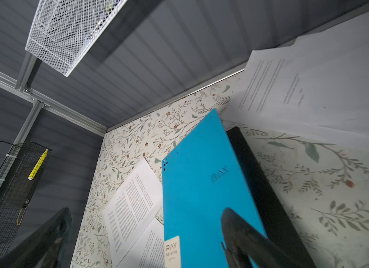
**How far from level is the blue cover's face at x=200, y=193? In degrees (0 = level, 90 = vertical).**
20 deg.

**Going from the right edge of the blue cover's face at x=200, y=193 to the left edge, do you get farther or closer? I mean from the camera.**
Farther.

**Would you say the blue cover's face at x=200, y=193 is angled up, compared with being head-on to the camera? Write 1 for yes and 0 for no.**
1

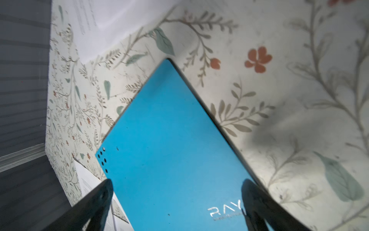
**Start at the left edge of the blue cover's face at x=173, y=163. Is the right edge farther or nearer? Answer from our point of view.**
Nearer.

